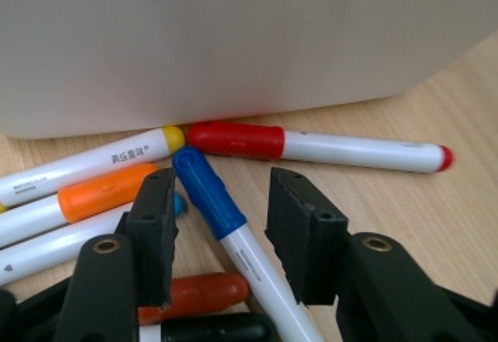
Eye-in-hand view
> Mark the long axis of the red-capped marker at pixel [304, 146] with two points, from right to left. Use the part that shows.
[453, 161] and [188, 134]
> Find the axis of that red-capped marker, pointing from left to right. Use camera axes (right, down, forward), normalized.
x=0.97, y=0.09, z=0.23
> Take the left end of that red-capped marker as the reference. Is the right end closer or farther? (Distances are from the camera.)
farther
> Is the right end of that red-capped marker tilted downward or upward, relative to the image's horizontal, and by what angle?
down by 6°
